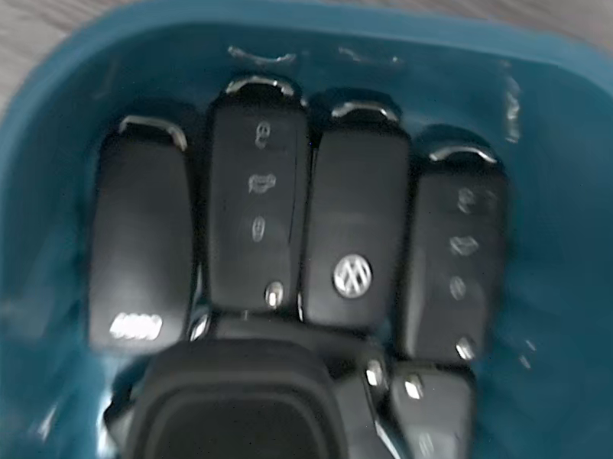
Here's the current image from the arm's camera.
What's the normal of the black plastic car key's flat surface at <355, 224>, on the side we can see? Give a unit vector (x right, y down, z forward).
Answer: (0.29, 0.18, -0.94)
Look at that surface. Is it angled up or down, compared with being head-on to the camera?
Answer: Down
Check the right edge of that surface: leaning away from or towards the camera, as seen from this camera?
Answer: Away
